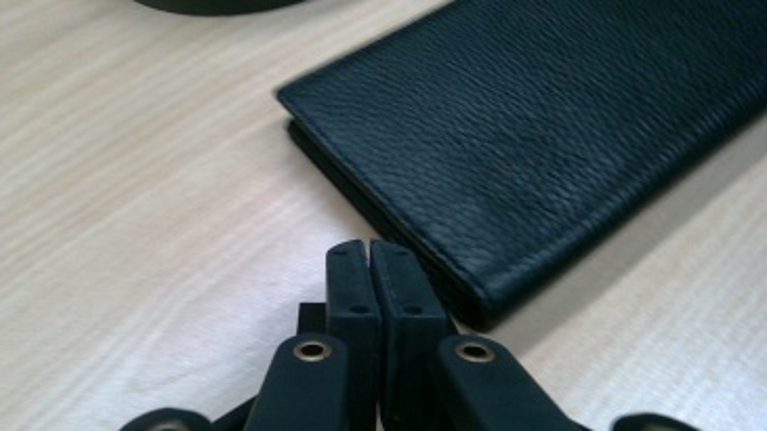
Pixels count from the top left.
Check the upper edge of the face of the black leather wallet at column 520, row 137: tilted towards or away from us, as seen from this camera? away
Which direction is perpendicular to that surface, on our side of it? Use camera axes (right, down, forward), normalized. (0.04, -0.56, -0.83)
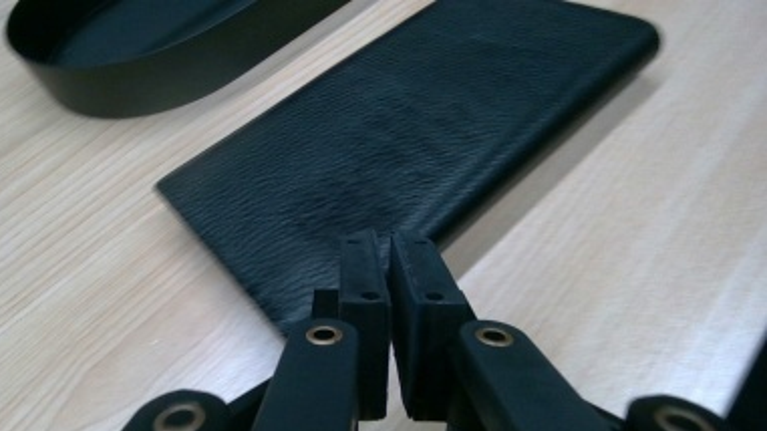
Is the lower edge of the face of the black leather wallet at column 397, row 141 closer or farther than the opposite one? closer
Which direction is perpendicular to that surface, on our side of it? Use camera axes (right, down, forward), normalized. (-0.07, -0.60, -0.80)
